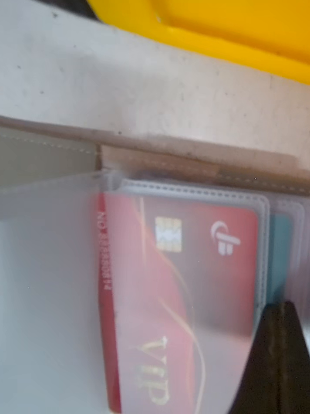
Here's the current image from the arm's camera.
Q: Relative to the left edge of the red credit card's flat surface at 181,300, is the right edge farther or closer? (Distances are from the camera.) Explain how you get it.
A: Normal (right, down, forward): x=-0.41, y=0.36, z=-0.84
Result: closer
